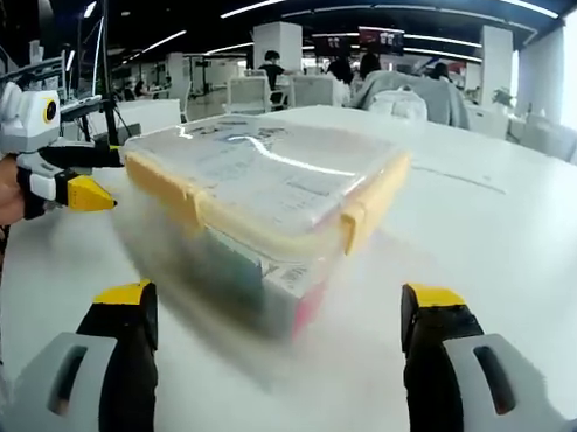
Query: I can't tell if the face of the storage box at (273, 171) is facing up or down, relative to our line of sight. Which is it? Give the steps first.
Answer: Normal (right, down, forward): (0.02, -0.83, -0.56)
Result: Up.
